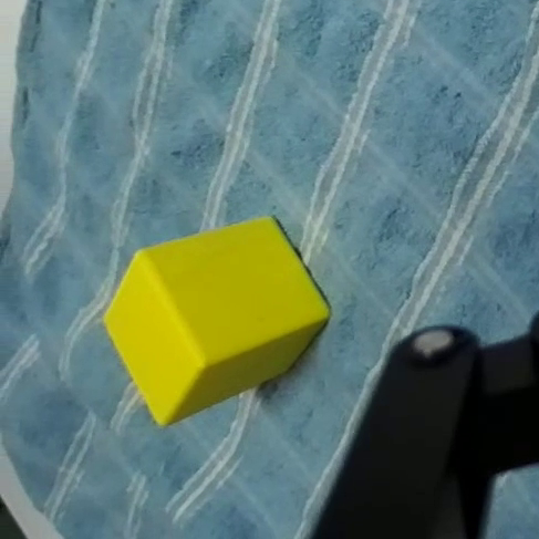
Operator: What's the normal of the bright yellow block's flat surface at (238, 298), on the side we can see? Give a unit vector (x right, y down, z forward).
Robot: x=0.30, y=-0.50, z=-0.82
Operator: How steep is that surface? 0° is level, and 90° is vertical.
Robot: 89 degrees
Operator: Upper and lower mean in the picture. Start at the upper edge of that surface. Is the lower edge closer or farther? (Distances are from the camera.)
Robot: closer
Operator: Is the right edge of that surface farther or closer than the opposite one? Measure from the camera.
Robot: farther
